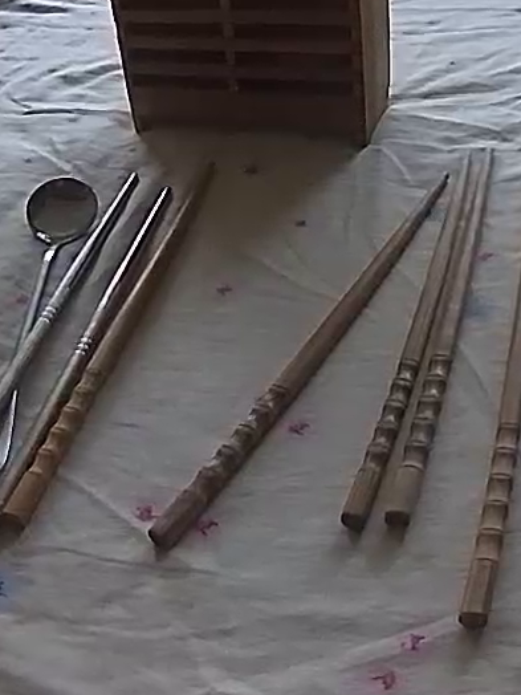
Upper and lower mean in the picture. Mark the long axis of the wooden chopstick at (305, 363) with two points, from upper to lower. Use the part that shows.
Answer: (447, 172) and (153, 545)
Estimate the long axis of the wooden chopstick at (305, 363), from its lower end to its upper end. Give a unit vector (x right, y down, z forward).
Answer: [0.49, -0.58, 0.65]
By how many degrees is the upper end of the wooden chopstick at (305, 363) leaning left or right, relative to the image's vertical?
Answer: right by 38 deg
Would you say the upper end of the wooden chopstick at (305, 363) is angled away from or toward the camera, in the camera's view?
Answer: away
